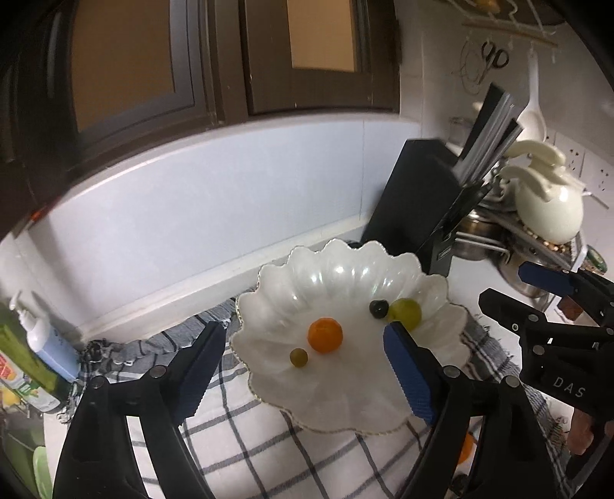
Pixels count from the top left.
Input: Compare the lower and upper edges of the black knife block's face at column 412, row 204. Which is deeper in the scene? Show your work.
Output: Normal (right, down, forward): [-0.86, 0.33, -0.38]
Result: Lower
